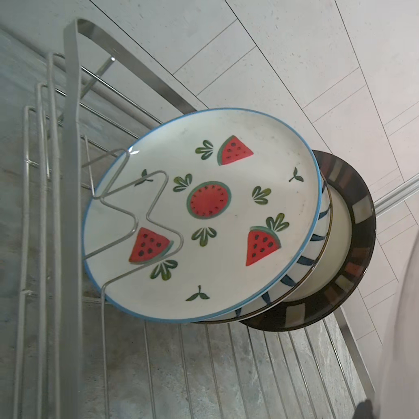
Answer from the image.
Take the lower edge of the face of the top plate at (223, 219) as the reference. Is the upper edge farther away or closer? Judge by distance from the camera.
farther away

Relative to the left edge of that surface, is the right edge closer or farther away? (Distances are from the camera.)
closer

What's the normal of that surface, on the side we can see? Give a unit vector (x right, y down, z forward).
[-0.44, -0.51, -0.73]

